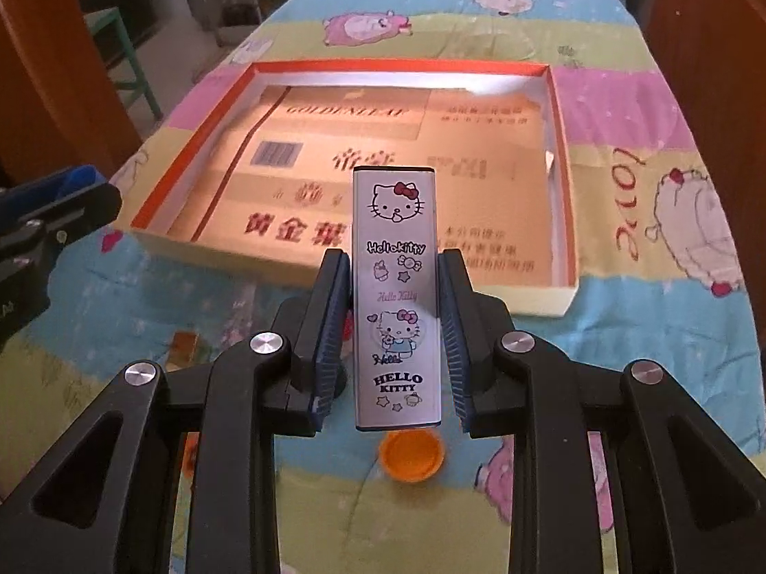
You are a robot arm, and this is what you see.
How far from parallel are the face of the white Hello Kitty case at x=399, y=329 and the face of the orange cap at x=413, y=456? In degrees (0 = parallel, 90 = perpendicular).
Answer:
24°
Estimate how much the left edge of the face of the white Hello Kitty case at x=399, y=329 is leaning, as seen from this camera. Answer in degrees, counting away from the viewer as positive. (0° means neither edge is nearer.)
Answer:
-6
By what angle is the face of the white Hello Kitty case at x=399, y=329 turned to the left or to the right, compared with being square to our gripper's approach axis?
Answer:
right by 7°
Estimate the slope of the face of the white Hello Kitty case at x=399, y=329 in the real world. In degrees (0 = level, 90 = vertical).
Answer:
27°
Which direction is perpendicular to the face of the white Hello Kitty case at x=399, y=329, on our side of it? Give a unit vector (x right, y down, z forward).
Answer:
x=0.07, y=-0.11, z=-0.99
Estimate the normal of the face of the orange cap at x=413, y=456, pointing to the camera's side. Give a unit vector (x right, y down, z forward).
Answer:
x=-0.17, y=-0.43, z=-0.88
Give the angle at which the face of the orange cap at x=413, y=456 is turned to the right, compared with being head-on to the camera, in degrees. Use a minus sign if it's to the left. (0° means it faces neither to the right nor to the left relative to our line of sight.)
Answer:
-6
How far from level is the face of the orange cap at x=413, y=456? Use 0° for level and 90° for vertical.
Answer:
5°
